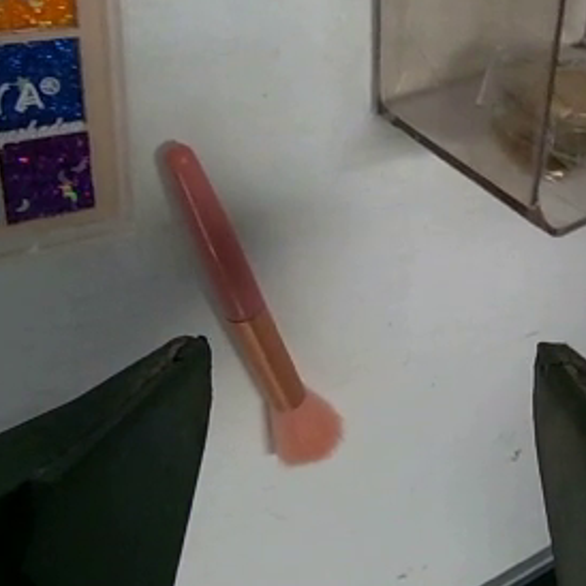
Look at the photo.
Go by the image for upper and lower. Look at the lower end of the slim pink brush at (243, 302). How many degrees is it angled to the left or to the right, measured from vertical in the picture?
24° to the right.
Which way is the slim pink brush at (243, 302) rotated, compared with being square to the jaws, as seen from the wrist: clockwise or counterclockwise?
Counterclockwise.
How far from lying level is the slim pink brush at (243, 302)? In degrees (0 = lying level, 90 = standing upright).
1°.
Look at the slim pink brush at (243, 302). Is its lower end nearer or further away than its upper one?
Further away.
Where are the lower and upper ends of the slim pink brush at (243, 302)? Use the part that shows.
(316, 461) and (171, 141)
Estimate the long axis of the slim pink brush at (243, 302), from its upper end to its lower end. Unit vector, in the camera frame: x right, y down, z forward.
x=0.27, y=0.69, z=0.67
